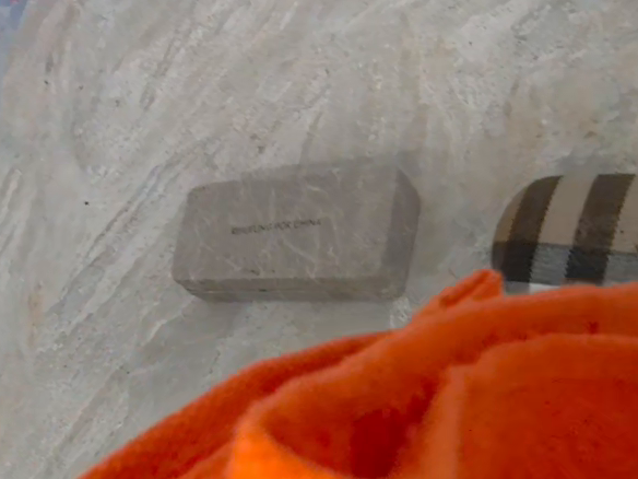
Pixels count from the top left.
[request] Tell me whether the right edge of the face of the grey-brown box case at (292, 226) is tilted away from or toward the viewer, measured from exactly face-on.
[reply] Toward the viewer
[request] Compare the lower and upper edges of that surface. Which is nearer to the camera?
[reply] The lower edge
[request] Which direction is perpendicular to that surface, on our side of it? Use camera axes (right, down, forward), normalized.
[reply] x=-0.52, y=-0.39, z=-0.76
